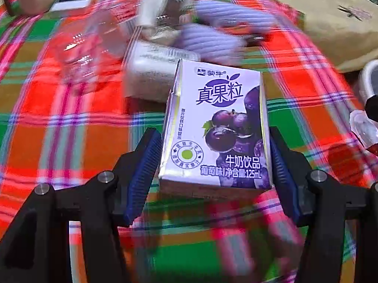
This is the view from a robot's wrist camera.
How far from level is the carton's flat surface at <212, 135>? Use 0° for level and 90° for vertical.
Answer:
5 degrees
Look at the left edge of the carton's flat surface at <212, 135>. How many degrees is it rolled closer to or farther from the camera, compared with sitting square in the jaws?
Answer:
7 degrees closer
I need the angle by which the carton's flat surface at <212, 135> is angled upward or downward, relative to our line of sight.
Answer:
27 degrees up
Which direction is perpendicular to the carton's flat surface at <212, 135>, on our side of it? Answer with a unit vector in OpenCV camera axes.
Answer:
[0.05, -0.42, -0.91]
